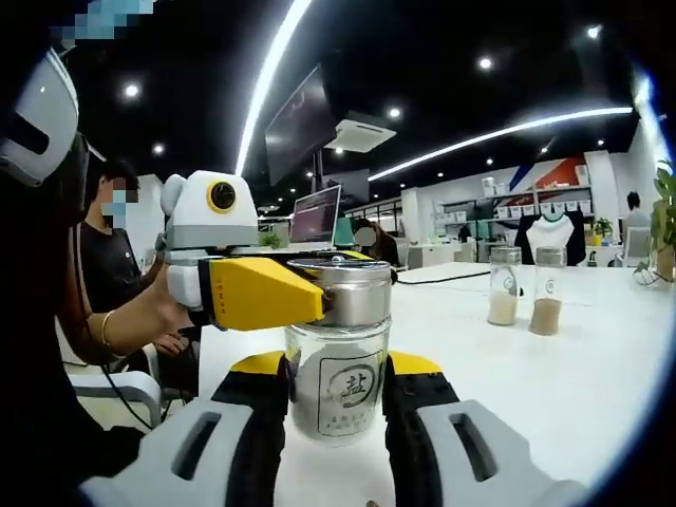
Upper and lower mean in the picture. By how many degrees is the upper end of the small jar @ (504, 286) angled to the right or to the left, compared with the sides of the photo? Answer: to the right by 1 degree
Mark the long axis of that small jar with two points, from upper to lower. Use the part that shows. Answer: (503, 247) and (501, 325)
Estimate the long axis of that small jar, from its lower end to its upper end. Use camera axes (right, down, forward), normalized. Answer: [-0.09, -1.00, -0.02]
